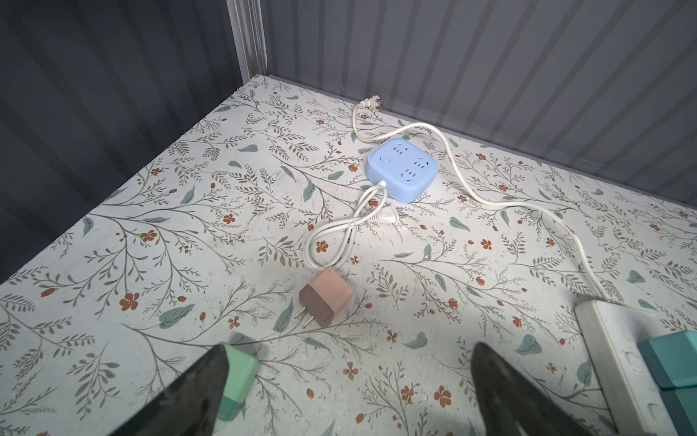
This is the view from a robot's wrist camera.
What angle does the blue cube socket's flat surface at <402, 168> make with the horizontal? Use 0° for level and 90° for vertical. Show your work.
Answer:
Normal (right, down, forward): (0.11, -0.59, -0.80)
Up: (0.12, -0.60, -0.79)
Result: 1 degree.
